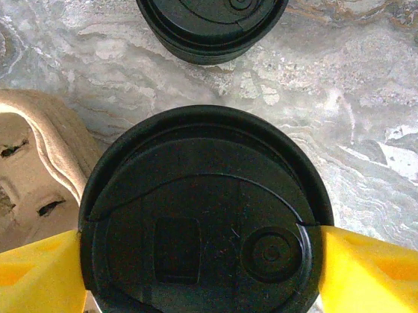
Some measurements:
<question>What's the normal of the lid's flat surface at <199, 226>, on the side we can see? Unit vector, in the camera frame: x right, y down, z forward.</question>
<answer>[0.00, 0.14, -0.99]</answer>
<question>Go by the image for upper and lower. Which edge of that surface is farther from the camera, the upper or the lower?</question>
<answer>Lower.</answer>
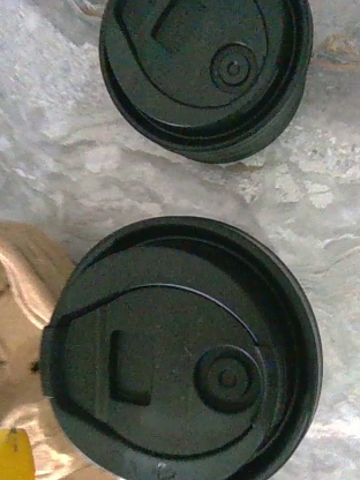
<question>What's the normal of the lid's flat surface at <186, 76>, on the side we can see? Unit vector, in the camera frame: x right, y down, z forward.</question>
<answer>[-0.24, 0.10, -0.97]</answer>
